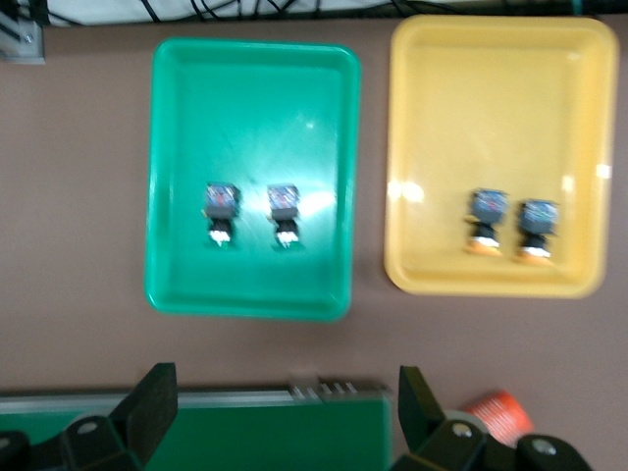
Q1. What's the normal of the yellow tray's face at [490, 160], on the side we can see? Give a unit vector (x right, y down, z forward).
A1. x=-0.01, y=0.04, z=-1.00

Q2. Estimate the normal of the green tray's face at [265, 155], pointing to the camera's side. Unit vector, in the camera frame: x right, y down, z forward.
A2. x=-0.01, y=0.03, z=-1.00

